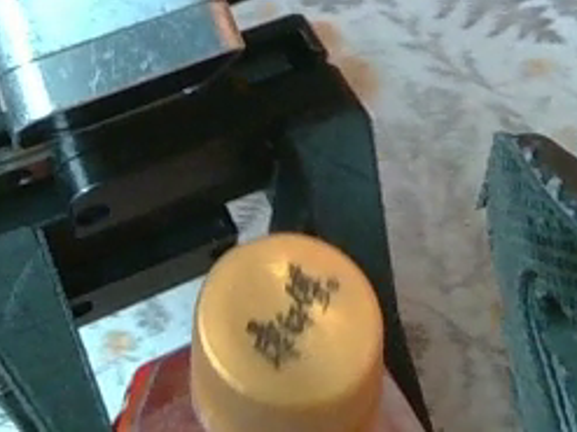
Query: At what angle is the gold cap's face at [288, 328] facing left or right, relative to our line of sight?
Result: right by 5°
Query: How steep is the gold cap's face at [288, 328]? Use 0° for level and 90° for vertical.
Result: 7°
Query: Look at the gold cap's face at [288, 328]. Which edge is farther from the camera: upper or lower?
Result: upper
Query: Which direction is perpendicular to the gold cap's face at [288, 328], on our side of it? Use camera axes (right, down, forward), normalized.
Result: (0.07, -0.45, -0.89)
